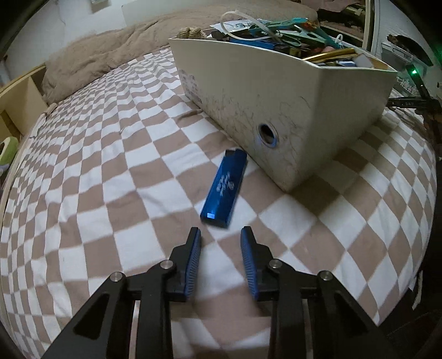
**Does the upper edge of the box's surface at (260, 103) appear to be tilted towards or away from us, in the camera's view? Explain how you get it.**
Normal (right, down, forward): x=-0.85, y=0.48, z=-0.19
Result: Towards.

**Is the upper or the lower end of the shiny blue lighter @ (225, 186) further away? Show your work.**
Ends: lower (212, 225); upper (238, 148)
Axis, upper to lower (right, down, forward): x=-0.29, y=0.75, z=-0.59
Result: Upper.

